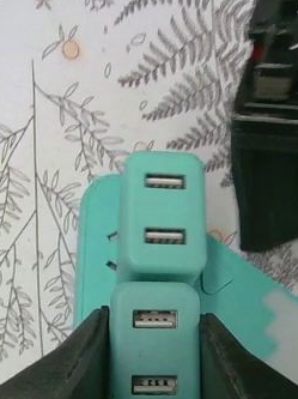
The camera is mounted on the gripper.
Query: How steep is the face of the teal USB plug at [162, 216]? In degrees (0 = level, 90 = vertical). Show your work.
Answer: Normal (right, down, forward): x=0.09, y=-0.37, z=-0.93
Up: x=0.22, y=-0.14, z=-0.97
Result: 15 degrees
